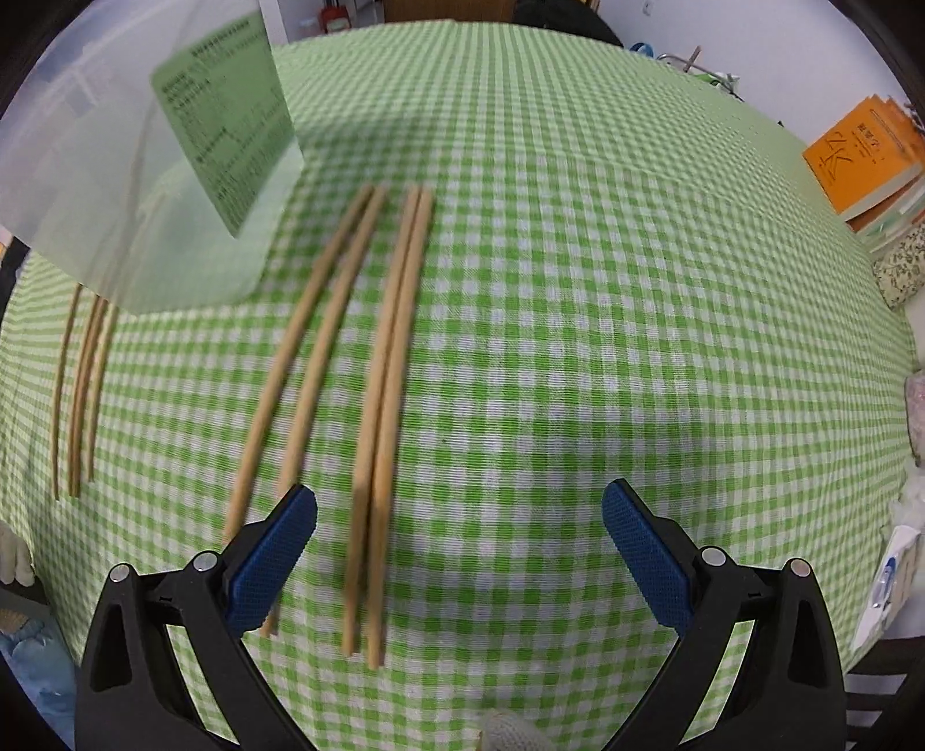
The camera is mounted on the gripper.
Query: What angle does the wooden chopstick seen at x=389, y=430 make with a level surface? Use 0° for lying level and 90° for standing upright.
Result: 0 degrees
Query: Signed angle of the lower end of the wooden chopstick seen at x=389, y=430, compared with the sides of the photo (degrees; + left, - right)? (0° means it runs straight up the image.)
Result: 7
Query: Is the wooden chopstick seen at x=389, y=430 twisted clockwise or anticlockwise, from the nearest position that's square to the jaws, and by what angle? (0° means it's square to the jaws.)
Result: 5 degrees clockwise
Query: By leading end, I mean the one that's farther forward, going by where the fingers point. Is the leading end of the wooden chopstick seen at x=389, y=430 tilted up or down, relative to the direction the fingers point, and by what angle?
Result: 59 degrees up
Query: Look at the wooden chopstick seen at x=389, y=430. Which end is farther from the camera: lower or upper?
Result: Upper
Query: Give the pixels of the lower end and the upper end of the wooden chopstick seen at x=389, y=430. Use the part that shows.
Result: x=372, y=669 and x=428, y=190
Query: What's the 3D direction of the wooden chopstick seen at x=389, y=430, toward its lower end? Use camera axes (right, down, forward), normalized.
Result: (-0.08, 0.95, -0.30)
